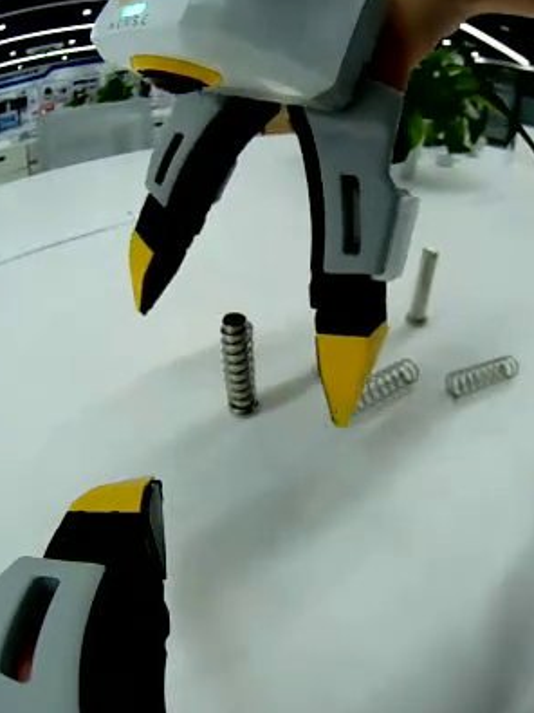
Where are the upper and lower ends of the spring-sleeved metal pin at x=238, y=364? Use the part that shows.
x=234, y=312 and x=243, y=416
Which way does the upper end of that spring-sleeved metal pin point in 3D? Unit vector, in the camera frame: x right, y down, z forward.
(-0.01, -0.76, -0.64)
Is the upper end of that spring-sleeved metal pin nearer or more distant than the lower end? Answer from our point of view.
nearer
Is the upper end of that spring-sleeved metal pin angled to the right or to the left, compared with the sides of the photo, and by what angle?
left by 5 degrees
